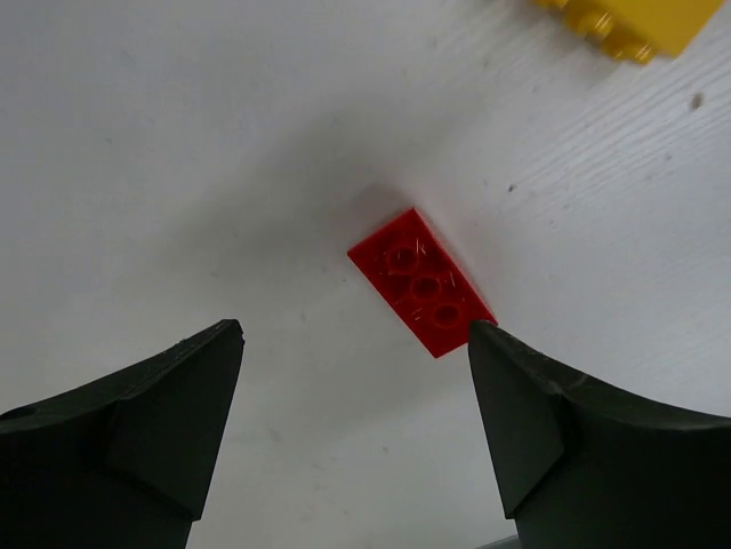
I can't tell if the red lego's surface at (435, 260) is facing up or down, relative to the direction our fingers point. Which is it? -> up
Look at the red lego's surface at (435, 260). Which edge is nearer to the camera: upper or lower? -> the upper edge
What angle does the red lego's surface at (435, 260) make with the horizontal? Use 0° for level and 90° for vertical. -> 4 deg
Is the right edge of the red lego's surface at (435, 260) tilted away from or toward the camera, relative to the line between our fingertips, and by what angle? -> toward the camera by 1 deg
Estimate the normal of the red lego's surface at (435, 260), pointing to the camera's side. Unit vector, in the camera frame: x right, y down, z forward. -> (-0.02, 0.44, -0.90)
